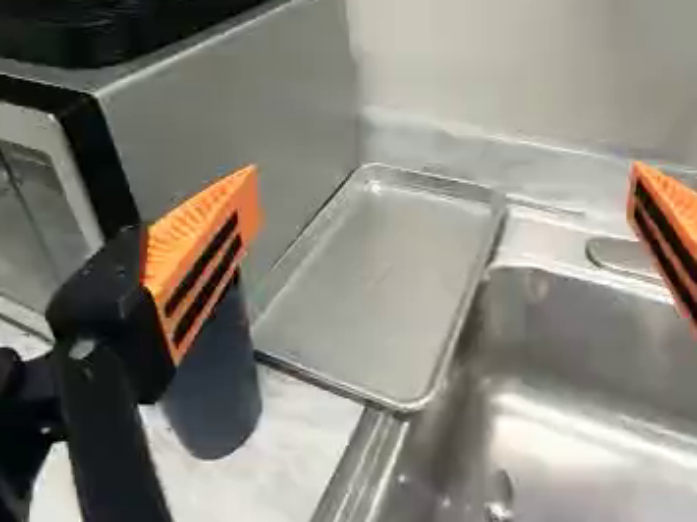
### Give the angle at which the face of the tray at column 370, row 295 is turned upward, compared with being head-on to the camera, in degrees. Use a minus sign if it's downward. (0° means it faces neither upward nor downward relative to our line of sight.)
41

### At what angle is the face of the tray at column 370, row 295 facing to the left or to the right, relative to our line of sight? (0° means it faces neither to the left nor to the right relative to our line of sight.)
8 degrees to the left.

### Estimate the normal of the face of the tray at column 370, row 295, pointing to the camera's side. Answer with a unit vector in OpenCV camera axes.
[-0.12, -0.70, -0.71]

